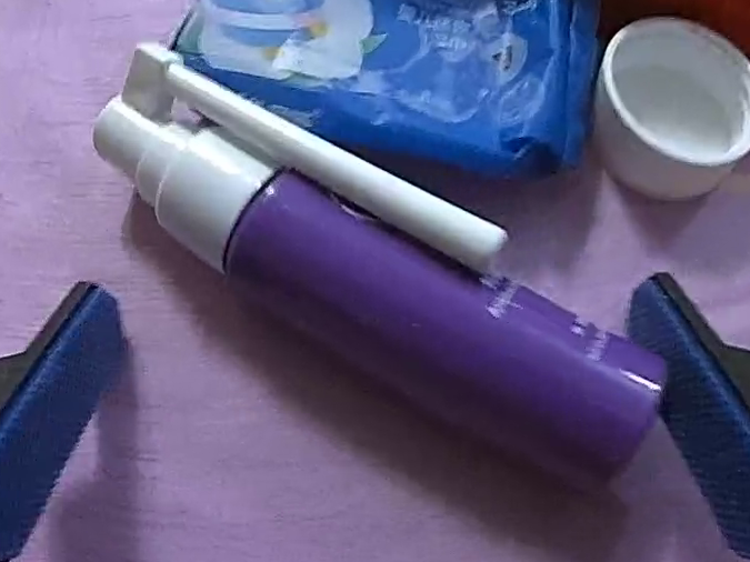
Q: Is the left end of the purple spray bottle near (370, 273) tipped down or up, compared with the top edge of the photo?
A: Up
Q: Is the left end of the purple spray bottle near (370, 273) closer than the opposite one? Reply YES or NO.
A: NO
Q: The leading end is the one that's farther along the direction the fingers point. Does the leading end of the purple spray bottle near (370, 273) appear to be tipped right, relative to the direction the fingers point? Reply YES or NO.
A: NO
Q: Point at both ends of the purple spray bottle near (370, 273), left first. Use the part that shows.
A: (111, 83) and (638, 445)
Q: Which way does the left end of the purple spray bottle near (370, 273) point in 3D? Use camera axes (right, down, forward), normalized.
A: [-0.80, -0.56, 0.24]
